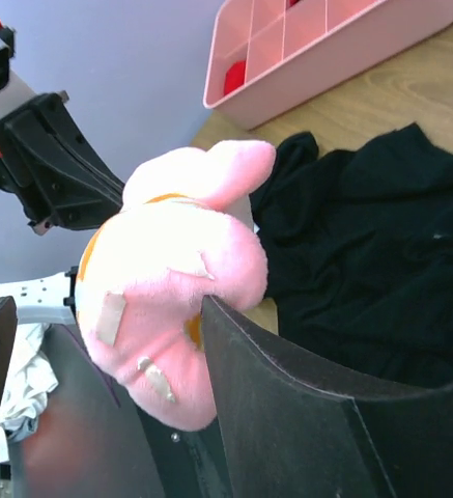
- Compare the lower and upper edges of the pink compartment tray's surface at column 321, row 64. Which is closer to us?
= The upper edge
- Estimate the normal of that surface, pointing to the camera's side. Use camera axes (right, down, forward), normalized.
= x=-0.01, y=0.94, z=-0.34
